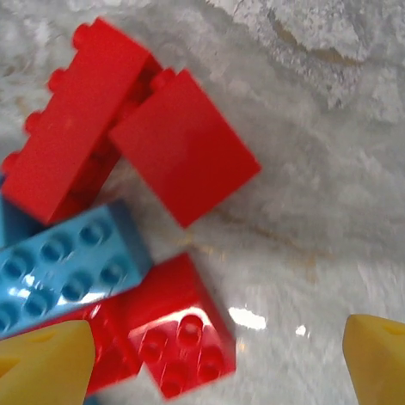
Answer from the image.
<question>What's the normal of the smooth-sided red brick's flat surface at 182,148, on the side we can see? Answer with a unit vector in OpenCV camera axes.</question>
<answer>[-0.08, 0.16, -0.98]</answer>
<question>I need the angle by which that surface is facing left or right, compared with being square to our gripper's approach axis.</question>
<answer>left by 3 deg</answer>
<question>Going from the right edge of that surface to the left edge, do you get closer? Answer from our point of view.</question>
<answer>nope</answer>
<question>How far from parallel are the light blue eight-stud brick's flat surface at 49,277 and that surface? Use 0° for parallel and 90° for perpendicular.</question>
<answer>1 deg</answer>
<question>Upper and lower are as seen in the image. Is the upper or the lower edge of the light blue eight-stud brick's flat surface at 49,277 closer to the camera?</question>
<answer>upper</answer>
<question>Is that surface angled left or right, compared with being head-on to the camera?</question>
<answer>left</answer>
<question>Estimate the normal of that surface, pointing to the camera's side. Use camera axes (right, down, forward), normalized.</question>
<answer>[-0.08, 0.14, -0.99]</answer>
